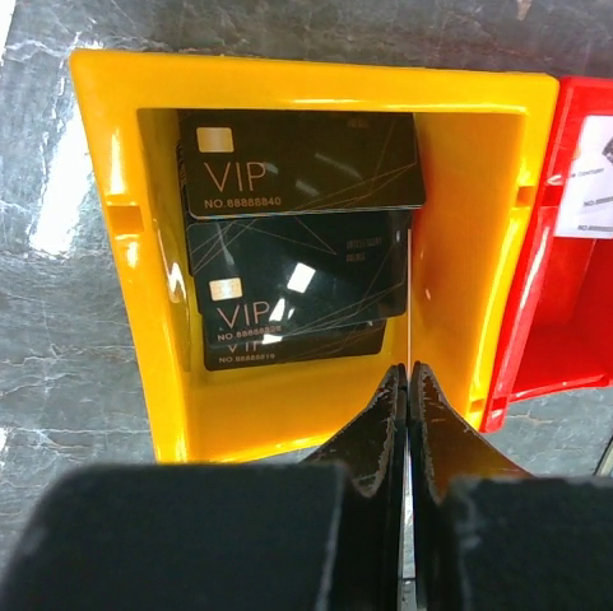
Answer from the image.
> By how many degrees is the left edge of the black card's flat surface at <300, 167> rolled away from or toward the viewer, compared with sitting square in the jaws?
22° toward
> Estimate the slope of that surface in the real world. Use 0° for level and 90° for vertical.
35°
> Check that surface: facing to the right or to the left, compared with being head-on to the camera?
right
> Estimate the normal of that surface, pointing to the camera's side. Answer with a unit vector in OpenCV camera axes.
[0.17, -0.06, -0.98]
